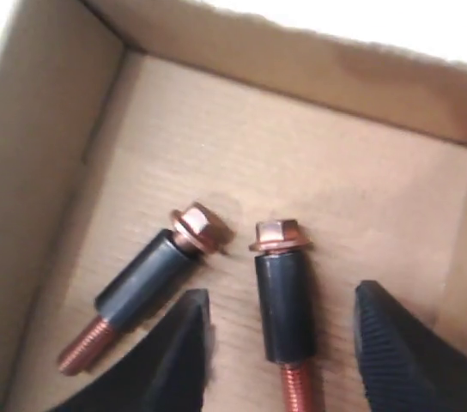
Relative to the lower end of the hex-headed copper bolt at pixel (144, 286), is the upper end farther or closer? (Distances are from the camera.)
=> closer
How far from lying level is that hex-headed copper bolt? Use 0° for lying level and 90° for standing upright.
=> 6°
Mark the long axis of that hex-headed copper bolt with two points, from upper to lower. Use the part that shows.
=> (213, 213) and (62, 373)
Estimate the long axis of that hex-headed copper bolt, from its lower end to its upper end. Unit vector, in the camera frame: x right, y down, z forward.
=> [0.67, -0.72, -0.16]
